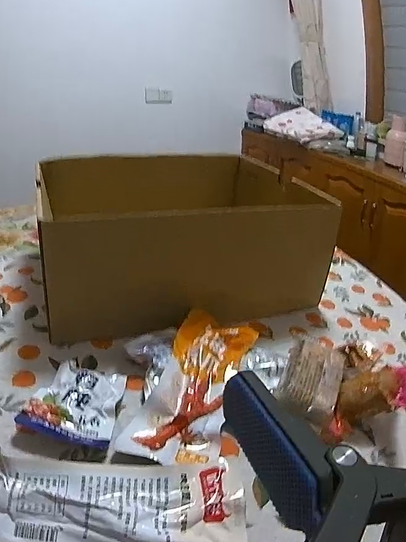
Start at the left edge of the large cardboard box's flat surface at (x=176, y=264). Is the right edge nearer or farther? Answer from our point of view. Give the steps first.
Normal (right, down, forward): (0.38, 0.51, -0.77)
Result: farther
